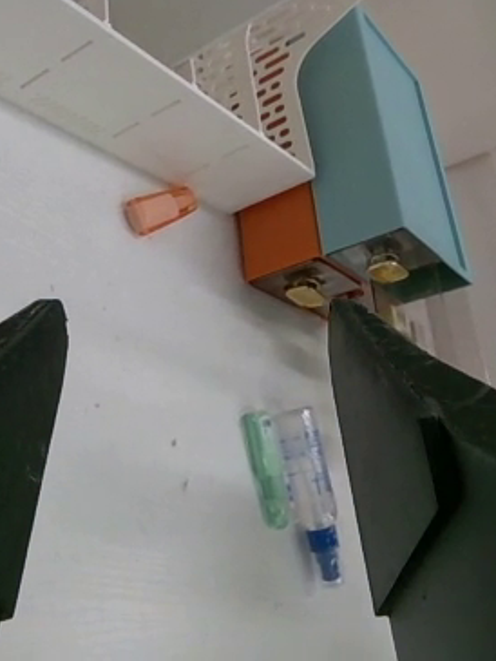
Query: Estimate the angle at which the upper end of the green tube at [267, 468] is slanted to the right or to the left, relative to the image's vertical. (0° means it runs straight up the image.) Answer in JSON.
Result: {"direction": "left", "degrees": 12}
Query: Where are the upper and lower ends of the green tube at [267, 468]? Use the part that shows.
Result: [255, 411] and [280, 528]
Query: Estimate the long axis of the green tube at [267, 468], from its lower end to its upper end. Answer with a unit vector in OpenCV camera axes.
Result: x=-0.21, y=-0.97, z=0.07
